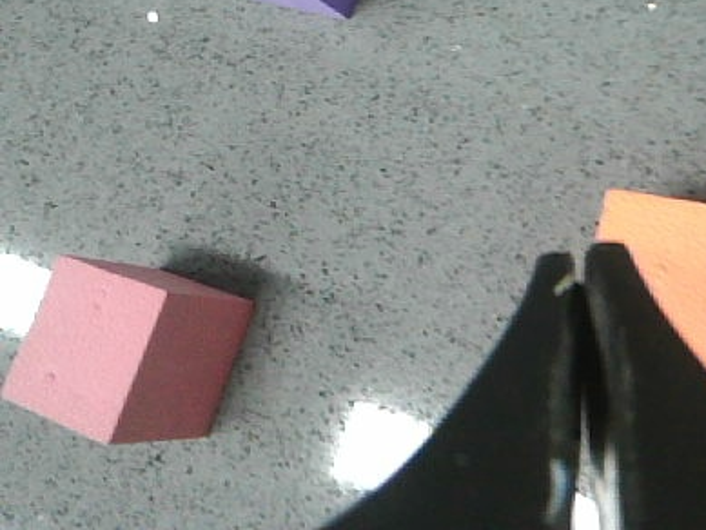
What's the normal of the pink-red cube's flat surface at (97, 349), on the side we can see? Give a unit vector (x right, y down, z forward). (-0.54, -0.12, -0.83)
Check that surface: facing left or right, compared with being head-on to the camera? Left
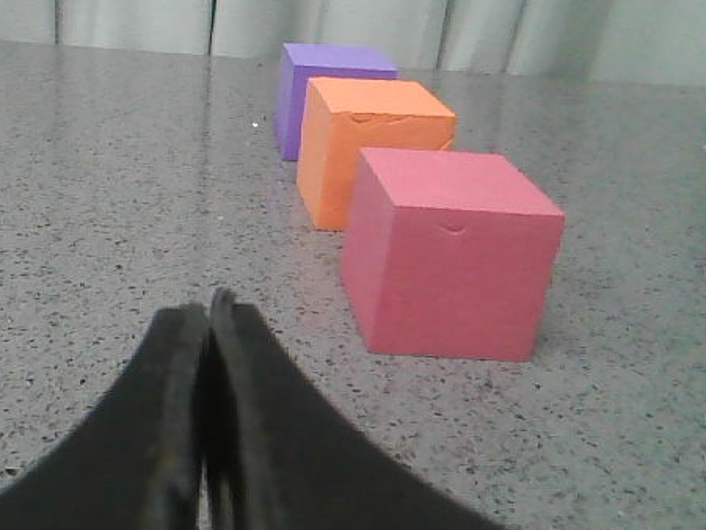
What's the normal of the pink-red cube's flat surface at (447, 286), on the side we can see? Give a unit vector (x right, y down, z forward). (0.17, 0.47, -0.87)
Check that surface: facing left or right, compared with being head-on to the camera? Right
